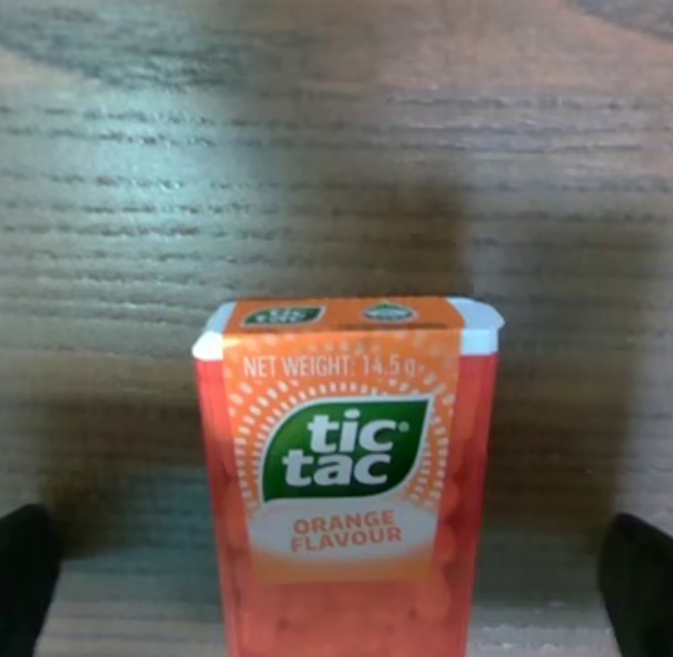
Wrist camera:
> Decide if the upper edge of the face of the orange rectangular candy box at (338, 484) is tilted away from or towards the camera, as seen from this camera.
Towards the camera.
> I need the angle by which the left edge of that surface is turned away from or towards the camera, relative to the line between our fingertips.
5 degrees towards the camera.
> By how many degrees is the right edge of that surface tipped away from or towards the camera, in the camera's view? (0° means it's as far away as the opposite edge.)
3 degrees away from the camera.
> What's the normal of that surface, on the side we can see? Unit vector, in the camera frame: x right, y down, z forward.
[0.05, 0.32, -0.94]
